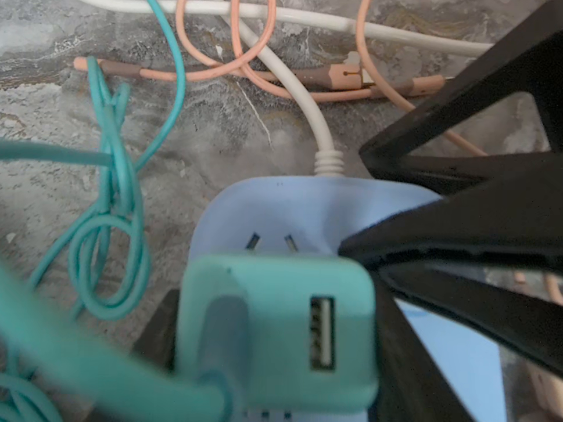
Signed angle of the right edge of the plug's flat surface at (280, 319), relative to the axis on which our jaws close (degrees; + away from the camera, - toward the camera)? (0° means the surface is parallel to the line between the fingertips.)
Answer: 4
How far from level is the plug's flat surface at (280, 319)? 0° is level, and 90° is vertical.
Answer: 5°
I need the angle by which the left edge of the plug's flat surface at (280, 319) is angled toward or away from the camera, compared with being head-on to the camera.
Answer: toward by 5°
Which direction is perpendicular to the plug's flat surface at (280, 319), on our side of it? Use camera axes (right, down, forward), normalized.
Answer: (0.10, -0.06, -0.99)
